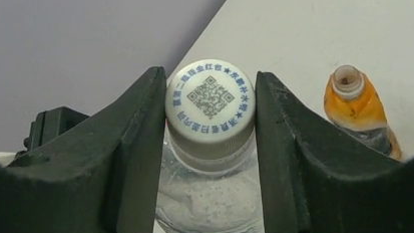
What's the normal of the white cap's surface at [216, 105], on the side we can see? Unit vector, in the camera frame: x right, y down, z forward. (-0.02, -0.45, -0.89)
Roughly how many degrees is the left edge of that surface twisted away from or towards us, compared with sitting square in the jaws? 0°
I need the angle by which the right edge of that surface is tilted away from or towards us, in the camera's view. 0°
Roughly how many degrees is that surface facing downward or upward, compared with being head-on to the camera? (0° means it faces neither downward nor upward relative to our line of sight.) 28° up
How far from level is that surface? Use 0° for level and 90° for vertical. 25°
